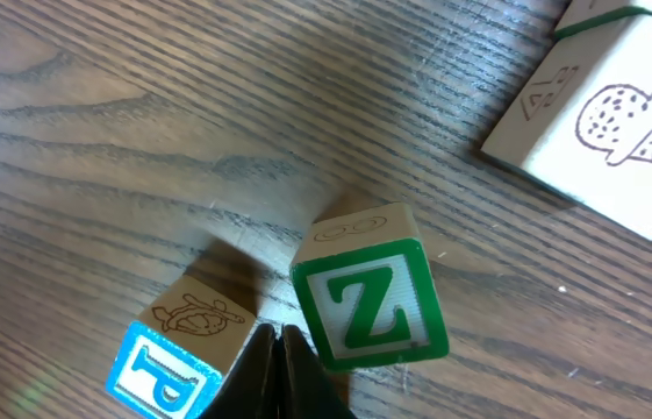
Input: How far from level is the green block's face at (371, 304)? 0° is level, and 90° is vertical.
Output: 1 degree.
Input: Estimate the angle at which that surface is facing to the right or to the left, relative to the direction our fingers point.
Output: Left by 13 degrees.
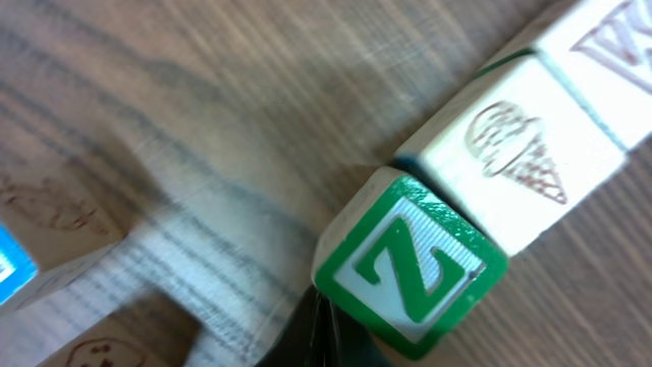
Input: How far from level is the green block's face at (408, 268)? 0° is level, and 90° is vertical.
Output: 2 degrees.
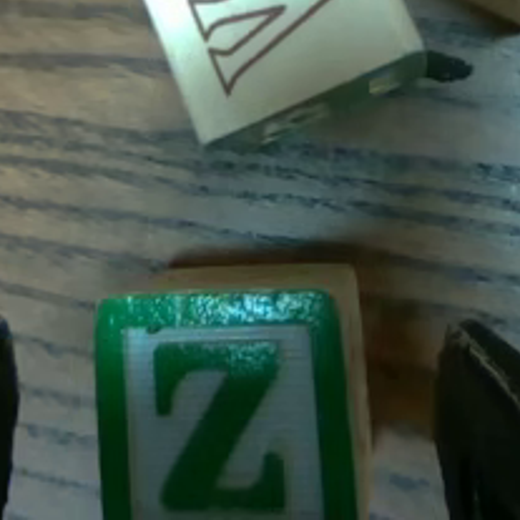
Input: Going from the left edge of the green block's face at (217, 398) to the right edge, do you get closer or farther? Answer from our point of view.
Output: Closer.
